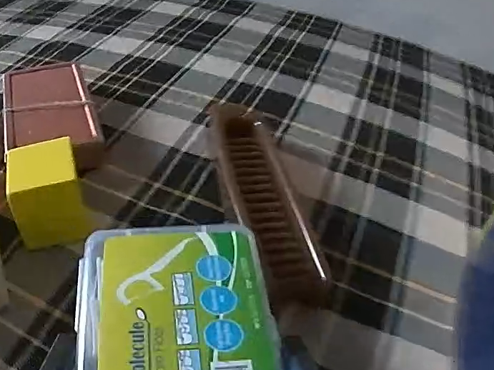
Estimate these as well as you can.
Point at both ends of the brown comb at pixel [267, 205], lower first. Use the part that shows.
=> [309, 312] and [221, 100]
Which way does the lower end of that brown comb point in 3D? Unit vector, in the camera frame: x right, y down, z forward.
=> x=0.27, y=0.68, z=-0.68
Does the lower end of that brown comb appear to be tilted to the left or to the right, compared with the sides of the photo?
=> right
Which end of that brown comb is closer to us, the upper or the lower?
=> lower
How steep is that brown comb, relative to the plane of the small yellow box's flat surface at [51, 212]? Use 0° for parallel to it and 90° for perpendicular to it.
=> 83°
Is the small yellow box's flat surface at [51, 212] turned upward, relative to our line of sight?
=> no
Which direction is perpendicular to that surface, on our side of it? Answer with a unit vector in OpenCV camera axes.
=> x=0.36, y=0.60, z=-0.71
